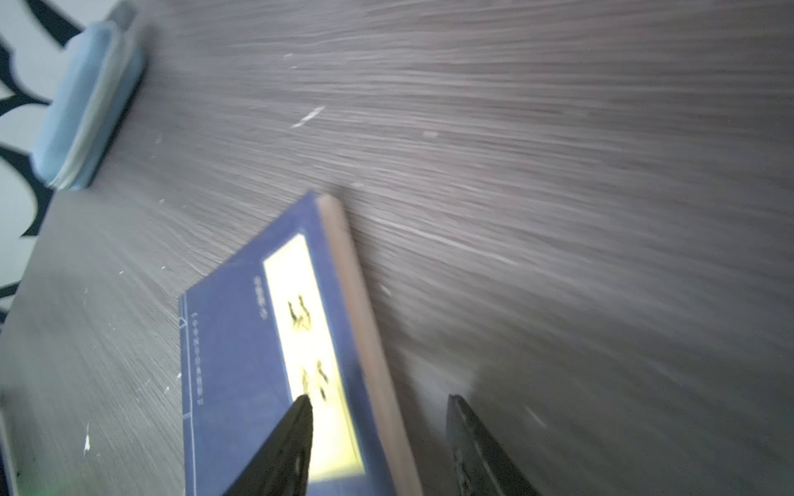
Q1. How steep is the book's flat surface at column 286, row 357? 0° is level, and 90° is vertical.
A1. 2°.

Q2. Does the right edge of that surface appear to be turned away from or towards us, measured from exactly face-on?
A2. Towards.

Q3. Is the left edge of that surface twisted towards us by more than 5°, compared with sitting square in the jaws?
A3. No.

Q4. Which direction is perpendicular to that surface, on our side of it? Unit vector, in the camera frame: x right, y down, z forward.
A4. x=-0.42, y=-0.17, z=-0.89

